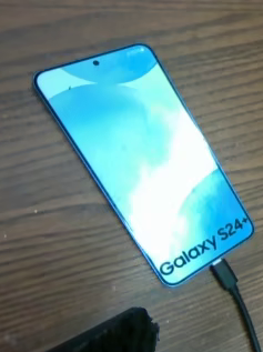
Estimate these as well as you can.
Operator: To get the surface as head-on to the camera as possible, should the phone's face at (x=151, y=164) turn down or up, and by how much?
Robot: turn it 10 degrees down
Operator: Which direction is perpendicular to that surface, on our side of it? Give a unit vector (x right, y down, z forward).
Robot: (0.02, -0.14, -0.99)
